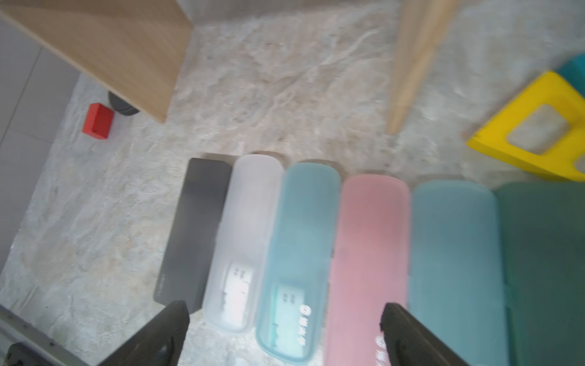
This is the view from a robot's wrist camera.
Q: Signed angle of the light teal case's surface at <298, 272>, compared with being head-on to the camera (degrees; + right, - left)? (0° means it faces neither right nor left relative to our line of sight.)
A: -10
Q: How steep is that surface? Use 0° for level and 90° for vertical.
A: 4°
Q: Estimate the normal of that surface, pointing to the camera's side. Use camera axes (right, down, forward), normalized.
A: x=-0.20, y=-0.29, z=-0.94
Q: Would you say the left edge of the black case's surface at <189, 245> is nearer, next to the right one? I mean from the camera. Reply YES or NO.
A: NO
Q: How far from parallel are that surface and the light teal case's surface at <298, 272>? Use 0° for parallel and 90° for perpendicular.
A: 2°
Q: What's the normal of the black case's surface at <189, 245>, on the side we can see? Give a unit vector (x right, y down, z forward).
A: x=-0.22, y=-0.25, z=-0.94
